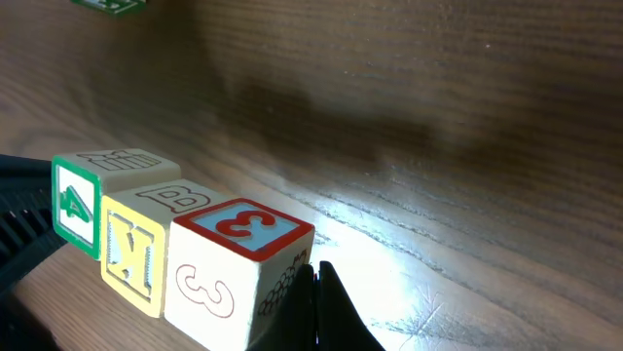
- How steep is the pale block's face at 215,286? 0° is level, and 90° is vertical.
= 3°.
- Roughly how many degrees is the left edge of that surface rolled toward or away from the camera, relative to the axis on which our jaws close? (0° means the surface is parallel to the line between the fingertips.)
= 26° away from the camera.
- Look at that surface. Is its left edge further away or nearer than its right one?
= Further away.
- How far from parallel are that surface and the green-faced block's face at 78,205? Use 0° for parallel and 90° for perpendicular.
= 3°.
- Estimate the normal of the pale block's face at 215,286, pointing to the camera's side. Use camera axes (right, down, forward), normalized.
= x=-0.44, y=0.06, z=-0.90
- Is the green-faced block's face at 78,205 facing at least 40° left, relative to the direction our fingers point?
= No.
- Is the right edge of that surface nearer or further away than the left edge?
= Nearer.
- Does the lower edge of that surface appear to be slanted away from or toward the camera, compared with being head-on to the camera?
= Away from the camera.
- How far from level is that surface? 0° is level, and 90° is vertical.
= 1°.
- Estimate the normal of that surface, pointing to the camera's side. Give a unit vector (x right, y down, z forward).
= x=-0.41, y=0.10, z=-0.91
